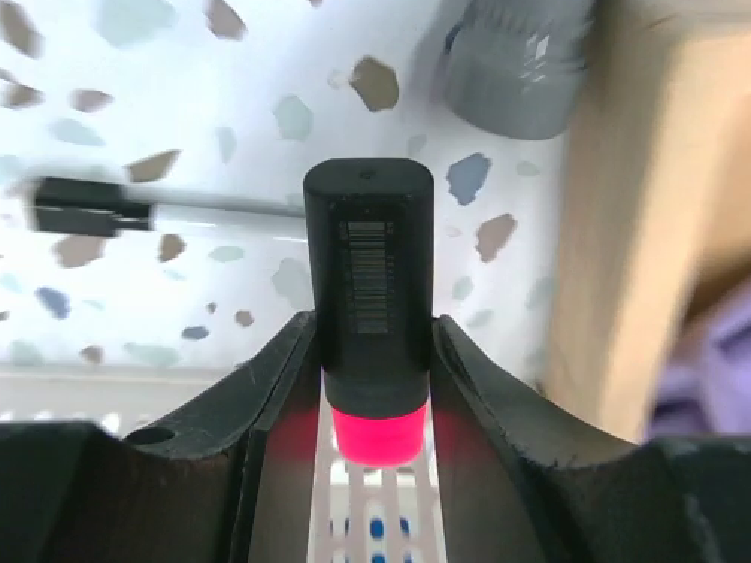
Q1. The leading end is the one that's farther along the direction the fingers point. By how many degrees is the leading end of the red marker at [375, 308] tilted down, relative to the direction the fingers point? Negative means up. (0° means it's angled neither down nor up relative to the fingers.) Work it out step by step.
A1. Ends: upper [367, 157]; lower [382, 466]
Axis, lower to upper (right, down, forward): (-0.04, -0.81, -0.58)
Fingers: (0.01, -0.80, 0.61)
Result: -73

